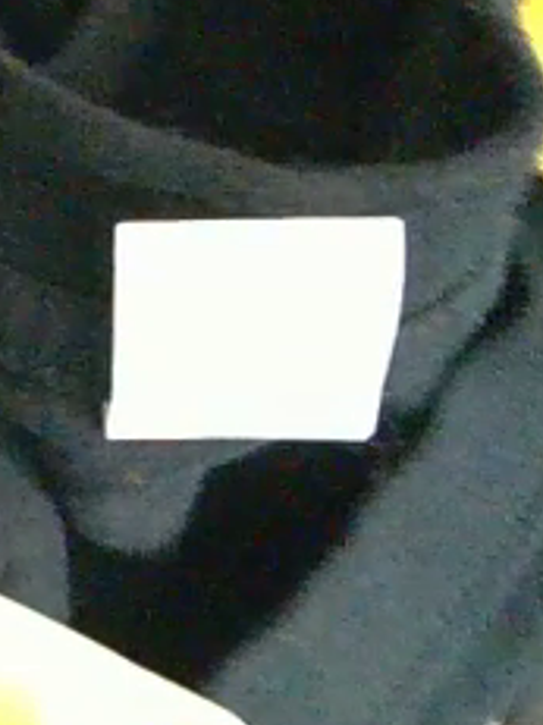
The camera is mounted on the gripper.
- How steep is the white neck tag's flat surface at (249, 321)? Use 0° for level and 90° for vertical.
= 51°
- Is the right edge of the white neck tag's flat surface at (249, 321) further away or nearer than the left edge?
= Further away
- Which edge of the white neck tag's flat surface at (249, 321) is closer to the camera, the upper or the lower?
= Upper
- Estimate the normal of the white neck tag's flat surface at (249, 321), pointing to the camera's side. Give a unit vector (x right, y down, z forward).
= (0.24, 0.51, -0.83)
